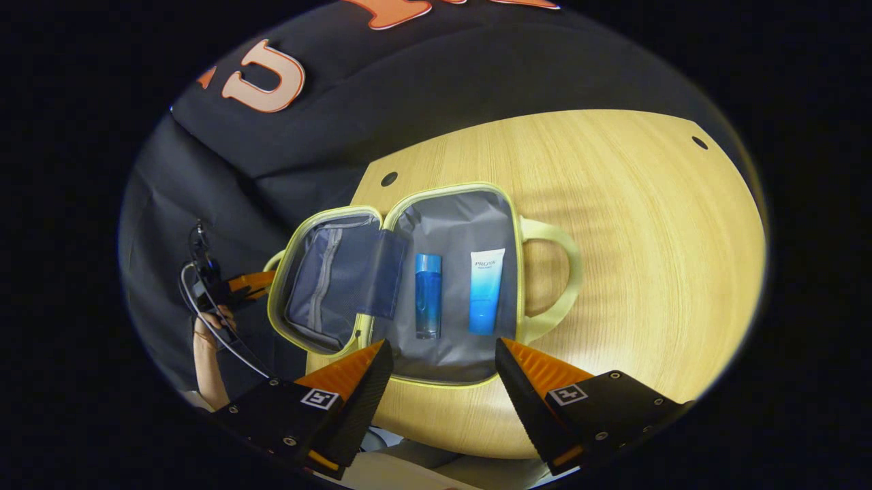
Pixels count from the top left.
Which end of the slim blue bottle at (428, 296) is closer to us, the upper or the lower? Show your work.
Ends: lower (428, 339); upper (427, 253)
Axis, upper to lower (right, down, forward): (0.02, 0.91, -0.42)
Result: the lower end
